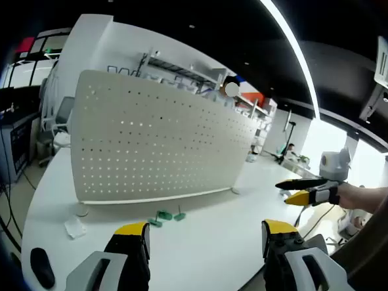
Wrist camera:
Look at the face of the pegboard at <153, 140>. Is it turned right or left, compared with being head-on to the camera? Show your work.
Normal (right, down, forward): [0.53, 0.35, -0.78]
Result: Right.

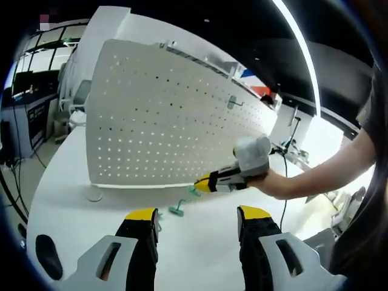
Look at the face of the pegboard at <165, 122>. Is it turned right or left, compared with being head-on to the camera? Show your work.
Normal (right, down, forward): [0.46, 0.46, -0.76]
Result: Right.

